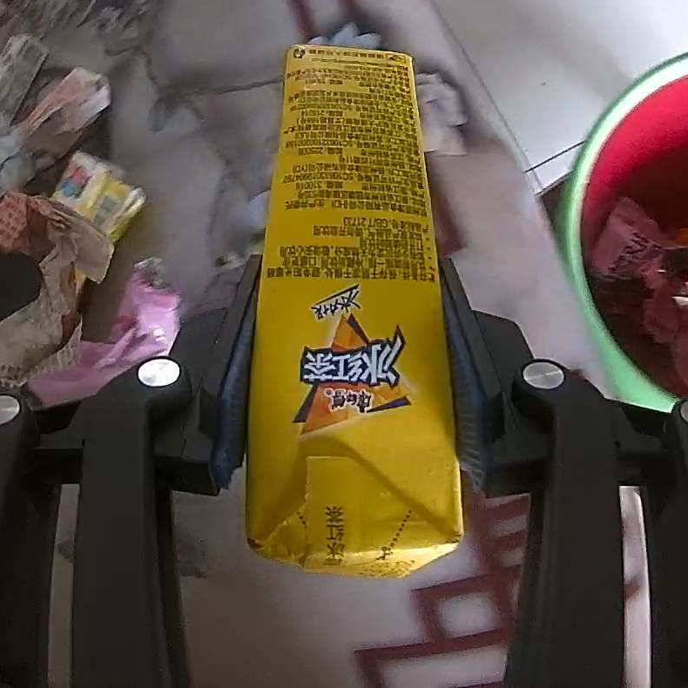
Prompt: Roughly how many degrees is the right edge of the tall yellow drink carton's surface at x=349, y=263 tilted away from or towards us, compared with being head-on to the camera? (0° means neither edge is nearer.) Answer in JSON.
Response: {"direction": "away", "degrees": 2}

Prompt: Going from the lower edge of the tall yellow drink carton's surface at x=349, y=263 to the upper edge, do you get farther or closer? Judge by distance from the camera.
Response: Farther.

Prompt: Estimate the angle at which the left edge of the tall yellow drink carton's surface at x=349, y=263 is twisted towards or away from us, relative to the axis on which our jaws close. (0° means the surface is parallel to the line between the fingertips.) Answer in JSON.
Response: {"direction": "towards", "degrees": 2}

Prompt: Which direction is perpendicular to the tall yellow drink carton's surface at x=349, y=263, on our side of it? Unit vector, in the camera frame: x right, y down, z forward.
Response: [0.02, -0.37, -0.93]

